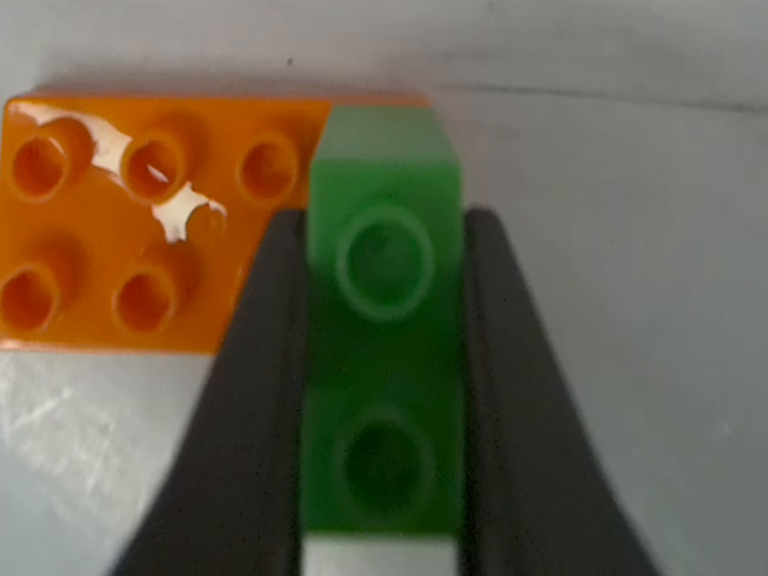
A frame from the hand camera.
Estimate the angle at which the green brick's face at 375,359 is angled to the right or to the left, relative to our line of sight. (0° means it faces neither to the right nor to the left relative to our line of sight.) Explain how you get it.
Normal (right, down, forward): (-0.05, 0.15, -0.99)
Result: 4° to the left

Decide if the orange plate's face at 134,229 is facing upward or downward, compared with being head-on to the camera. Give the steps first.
Normal (right, down, forward): (-0.02, 0.31, -0.95)
Result: downward

